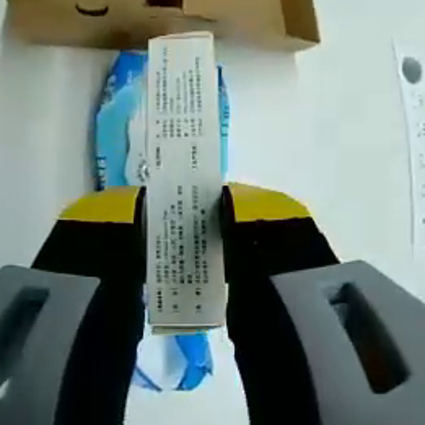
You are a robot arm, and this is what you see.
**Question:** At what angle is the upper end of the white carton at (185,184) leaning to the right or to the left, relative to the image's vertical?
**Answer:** left by 1 deg

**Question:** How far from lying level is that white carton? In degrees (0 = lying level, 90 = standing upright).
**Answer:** 9 deg

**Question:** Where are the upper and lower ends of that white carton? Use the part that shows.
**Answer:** (183,33) and (188,331)

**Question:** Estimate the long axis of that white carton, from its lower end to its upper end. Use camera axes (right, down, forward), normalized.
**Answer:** [-0.04, -1.00, 0.06]

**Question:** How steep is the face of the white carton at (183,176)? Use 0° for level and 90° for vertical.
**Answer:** 14 deg

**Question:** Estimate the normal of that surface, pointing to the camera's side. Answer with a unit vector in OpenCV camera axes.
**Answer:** [0.04, -0.06, -1.00]

